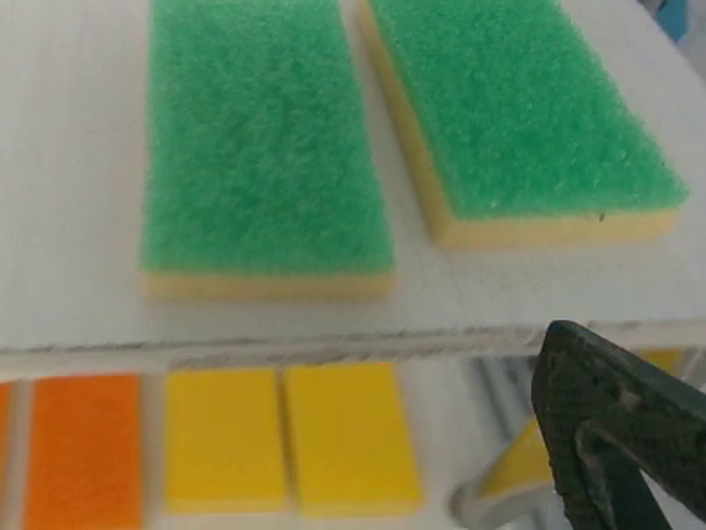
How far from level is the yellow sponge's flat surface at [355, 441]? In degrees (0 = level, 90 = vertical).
4 degrees
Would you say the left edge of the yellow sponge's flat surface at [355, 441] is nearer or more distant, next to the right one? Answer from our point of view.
Nearer
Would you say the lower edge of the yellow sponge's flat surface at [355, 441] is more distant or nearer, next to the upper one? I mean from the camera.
Nearer
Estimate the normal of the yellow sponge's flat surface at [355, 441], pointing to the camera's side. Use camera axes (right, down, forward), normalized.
(0.22, -0.46, -0.86)
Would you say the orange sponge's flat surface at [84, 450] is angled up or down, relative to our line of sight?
Up
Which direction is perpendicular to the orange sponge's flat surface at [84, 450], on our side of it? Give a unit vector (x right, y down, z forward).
(0.18, -0.51, -0.84)
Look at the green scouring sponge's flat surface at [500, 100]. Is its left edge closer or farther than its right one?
Closer
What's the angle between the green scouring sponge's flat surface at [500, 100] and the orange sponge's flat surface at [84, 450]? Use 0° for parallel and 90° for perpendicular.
1 degree
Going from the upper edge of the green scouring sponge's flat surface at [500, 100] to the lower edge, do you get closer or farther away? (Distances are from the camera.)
Closer
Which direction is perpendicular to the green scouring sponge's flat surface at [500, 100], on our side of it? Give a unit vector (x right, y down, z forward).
(0.17, -0.50, -0.85)
